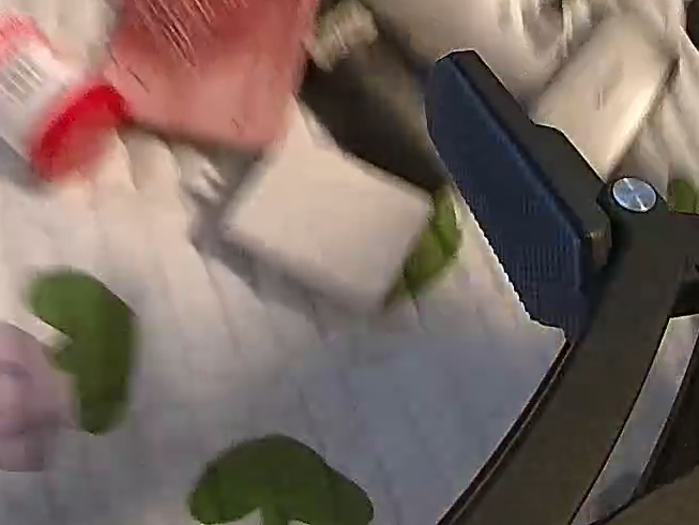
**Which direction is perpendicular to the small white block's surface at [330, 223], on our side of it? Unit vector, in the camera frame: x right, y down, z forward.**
x=0.14, y=-0.14, z=-0.98

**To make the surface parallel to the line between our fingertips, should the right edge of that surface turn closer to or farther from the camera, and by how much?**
turn it 8 degrees farther from the camera

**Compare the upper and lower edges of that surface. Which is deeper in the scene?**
the upper edge

